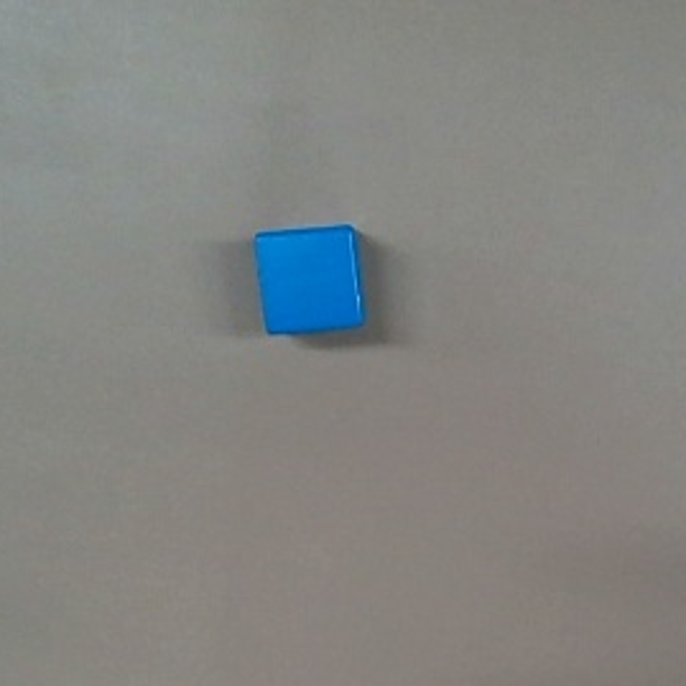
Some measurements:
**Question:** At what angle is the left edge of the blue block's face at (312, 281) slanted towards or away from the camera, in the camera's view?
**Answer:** Away from the camera by 6°.

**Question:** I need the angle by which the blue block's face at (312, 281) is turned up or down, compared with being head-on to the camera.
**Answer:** 0°.

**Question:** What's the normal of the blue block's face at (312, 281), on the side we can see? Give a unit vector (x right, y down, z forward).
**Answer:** (-0.07, 0.06, -1.00)

